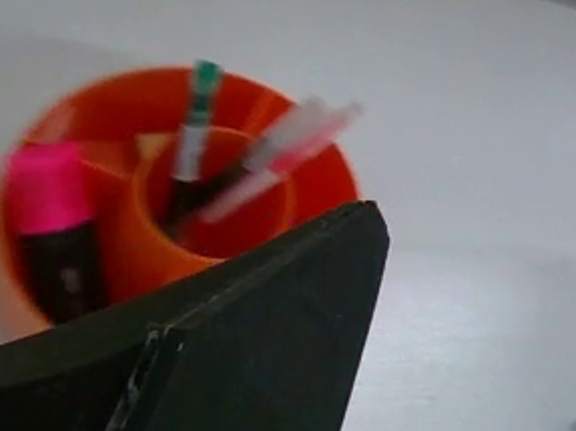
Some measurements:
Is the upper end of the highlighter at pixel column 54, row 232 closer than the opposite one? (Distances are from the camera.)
yes

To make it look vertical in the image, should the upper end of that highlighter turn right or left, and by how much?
turn it right by 11°

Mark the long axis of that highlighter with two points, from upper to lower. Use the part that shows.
column 38, row 145 and column 71, row 319

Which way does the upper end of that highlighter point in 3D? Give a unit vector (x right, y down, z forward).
[-0.09, -0.91, -0.40]

